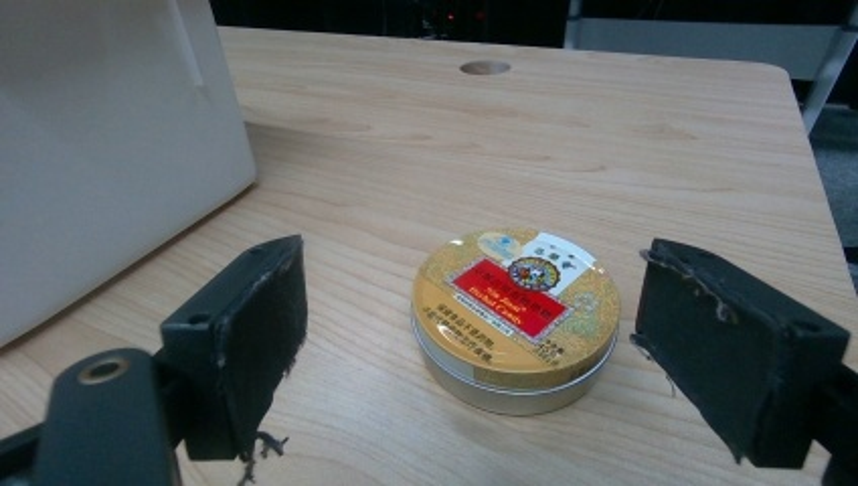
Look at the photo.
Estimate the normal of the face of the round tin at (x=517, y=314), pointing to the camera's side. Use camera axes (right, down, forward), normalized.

(-0.06, -0.78, -0.63)

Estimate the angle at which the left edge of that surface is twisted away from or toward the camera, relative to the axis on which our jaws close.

4 degrees away

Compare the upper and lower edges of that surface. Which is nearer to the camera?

Lower

